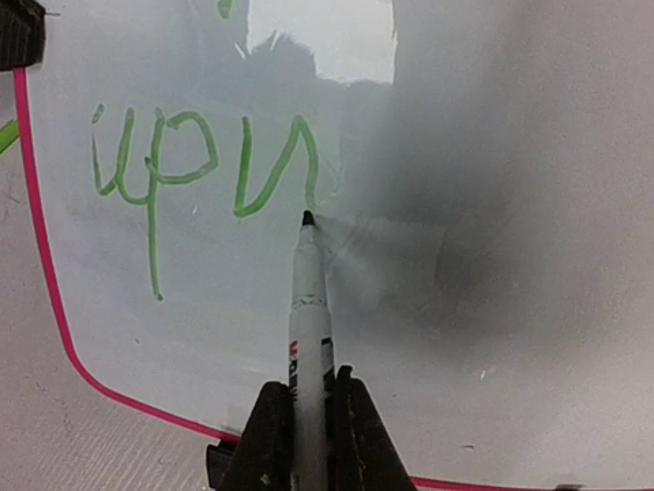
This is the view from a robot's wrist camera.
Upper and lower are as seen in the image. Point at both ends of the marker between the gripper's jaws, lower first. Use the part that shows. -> [315, 490] and [307, 212]
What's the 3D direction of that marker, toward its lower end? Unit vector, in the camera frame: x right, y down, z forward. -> (0.05, 0.64, -0.77)
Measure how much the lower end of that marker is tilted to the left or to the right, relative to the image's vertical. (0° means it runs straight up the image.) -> 2° right
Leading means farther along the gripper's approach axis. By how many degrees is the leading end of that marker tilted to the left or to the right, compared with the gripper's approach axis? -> 1° left
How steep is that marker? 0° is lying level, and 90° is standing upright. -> 28°
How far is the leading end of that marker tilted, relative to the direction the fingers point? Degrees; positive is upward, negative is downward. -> 3
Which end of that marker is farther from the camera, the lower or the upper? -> upper
